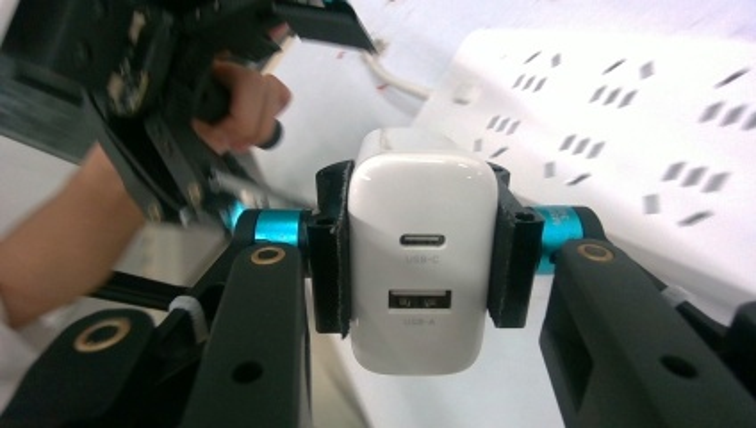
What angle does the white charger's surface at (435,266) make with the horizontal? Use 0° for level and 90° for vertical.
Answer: 57 deg
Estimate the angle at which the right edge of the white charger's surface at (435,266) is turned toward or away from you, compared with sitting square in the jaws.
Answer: toward by 1 deg
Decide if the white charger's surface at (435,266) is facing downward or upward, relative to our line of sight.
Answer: down
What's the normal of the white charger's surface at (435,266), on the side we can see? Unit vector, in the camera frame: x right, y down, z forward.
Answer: x=-0.02, y=0.31, z=-0.95
